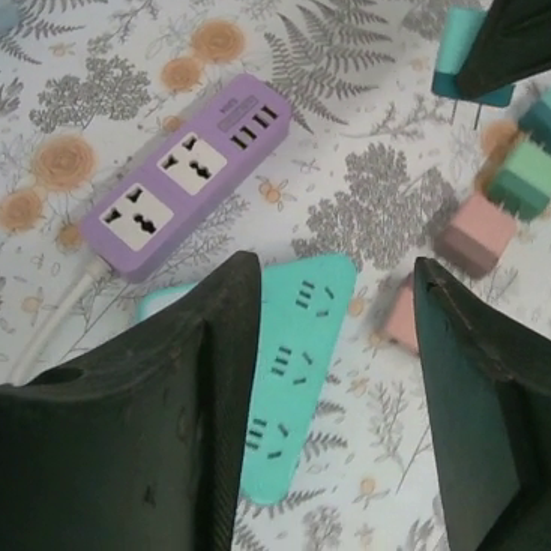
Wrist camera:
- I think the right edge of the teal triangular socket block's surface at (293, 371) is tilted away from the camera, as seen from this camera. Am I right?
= yes
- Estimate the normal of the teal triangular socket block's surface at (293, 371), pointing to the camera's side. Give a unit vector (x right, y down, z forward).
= [0.24, -0.17, -0.96]
